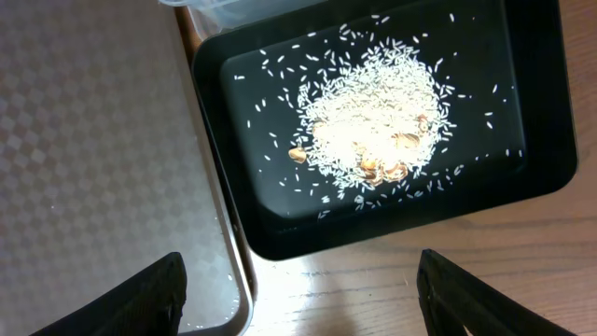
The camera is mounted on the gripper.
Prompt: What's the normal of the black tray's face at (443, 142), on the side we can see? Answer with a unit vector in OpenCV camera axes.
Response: [-0.02, 0.18, -0.98]

